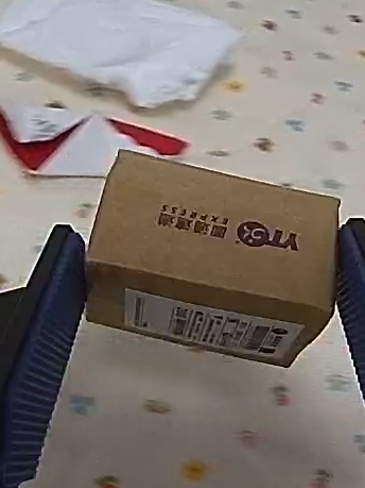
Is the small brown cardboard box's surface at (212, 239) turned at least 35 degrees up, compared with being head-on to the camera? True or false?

false

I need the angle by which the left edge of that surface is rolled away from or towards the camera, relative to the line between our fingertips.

towards the camera by 4 degrees

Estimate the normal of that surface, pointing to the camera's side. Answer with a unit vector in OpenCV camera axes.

(0.06, -0.43, -0.90)

